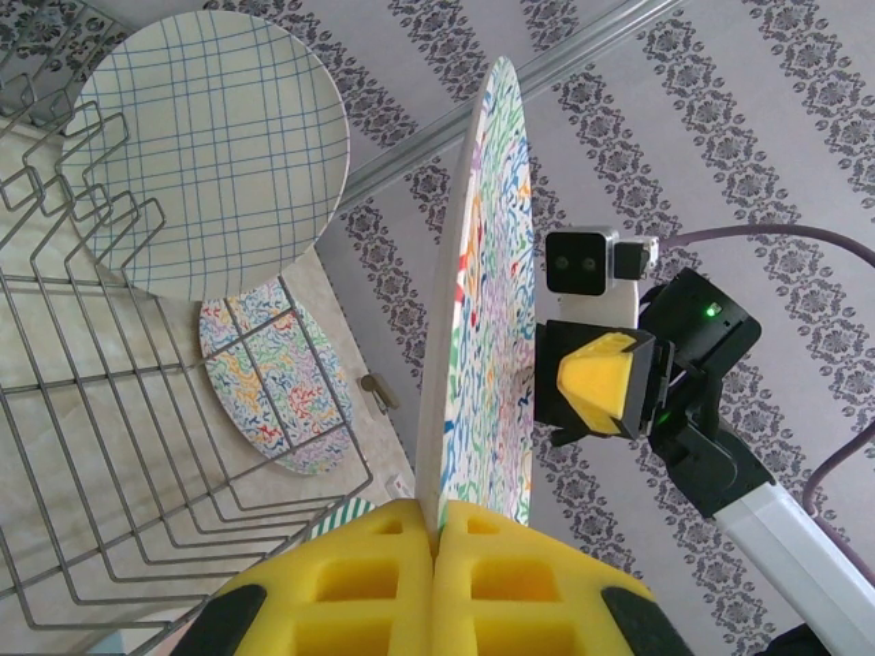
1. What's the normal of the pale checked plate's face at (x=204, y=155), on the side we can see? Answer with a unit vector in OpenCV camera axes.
(-0.02, -0.06, -1.00)
